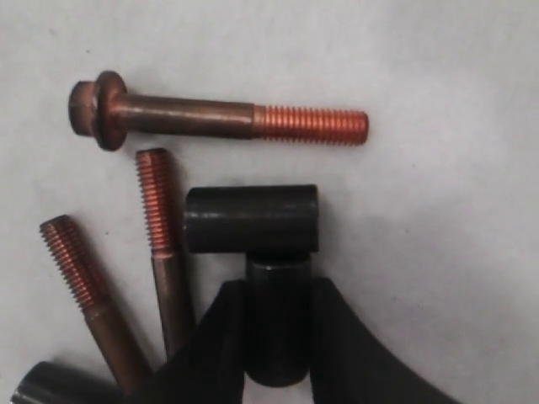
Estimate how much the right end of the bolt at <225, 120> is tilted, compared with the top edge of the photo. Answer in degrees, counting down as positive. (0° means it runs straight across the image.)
4
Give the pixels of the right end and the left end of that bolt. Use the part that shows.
<368, 129> and <68, 110>
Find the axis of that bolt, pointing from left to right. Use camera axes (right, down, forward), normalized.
[1.00, 0.06, 0.00]
